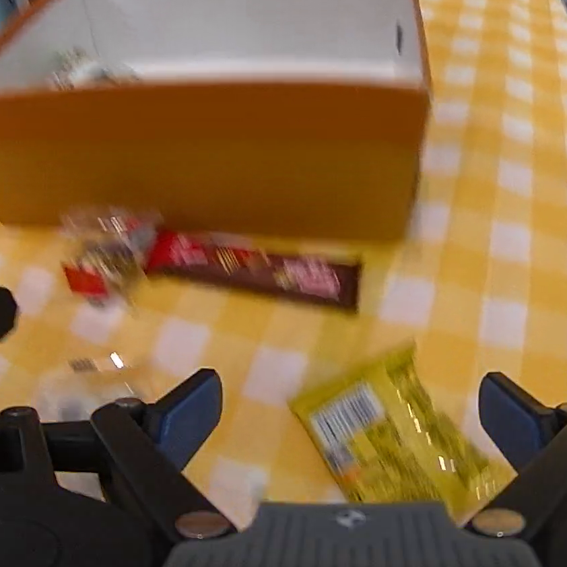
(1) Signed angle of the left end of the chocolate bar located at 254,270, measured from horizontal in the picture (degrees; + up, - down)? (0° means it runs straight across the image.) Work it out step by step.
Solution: Ends: left 149,250; right 360,289
Result: 11
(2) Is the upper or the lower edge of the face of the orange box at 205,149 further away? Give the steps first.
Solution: Normal (right, down, forward): (-0.12, 0.81, -0.57)
Result: The lower edge
